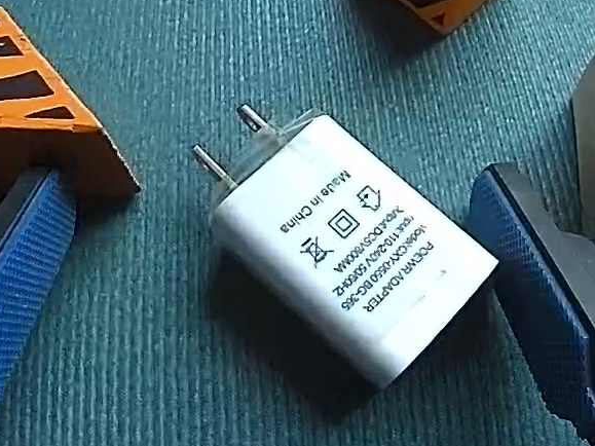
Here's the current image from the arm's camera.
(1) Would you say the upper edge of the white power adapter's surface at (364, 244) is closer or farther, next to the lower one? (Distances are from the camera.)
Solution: Farther
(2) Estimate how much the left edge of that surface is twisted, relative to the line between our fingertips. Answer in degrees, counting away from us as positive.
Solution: 4
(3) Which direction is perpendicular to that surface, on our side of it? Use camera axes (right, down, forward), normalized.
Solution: (-0.02, -0.29, -0.96)
